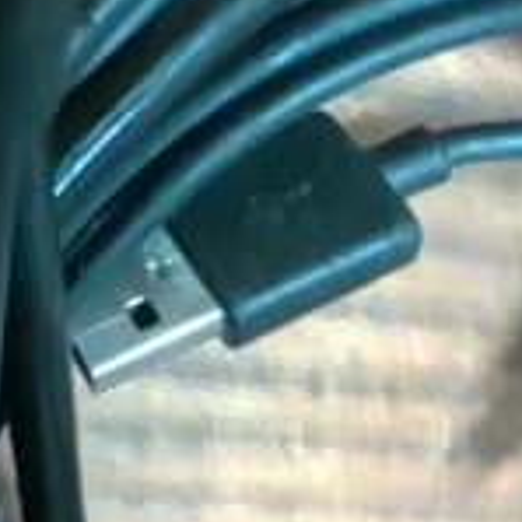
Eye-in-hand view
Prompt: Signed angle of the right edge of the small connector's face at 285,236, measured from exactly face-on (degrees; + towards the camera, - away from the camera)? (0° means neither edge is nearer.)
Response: -23

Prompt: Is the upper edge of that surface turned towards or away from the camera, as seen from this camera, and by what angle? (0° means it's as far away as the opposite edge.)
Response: 3 degrees away.

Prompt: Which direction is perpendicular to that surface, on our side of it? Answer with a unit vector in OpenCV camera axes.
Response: [0.37, -0.03, -0.93]

